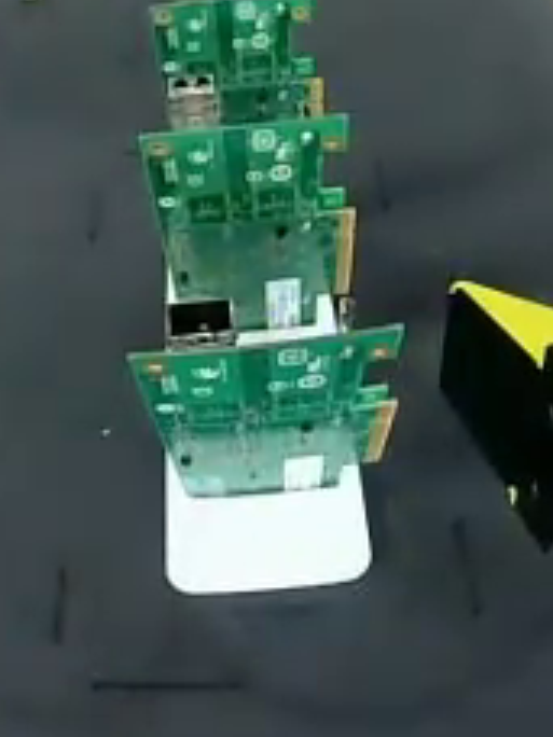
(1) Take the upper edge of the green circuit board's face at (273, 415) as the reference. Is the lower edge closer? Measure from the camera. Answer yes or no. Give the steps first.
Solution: Normal (right, down, forward): [0.10, 0.87, -0.47]
Result: No.
